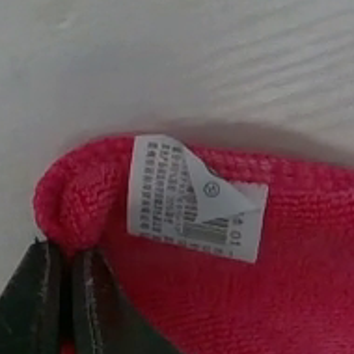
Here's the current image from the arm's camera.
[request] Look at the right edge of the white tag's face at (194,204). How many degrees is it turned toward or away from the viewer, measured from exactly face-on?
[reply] Away by 4°.
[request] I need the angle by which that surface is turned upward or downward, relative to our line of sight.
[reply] Down by 24°.
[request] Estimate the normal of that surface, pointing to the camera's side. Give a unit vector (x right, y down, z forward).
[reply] x=0.04, y=0.38, z=-0.93
